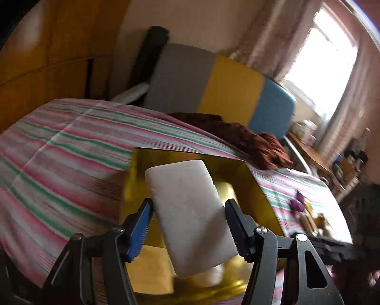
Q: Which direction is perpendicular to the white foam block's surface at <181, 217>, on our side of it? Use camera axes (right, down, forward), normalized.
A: [0.04, -0.49, -0.87]
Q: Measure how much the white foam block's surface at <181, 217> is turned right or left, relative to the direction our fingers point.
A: 2° right.
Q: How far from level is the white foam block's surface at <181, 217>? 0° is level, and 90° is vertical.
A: 28°.
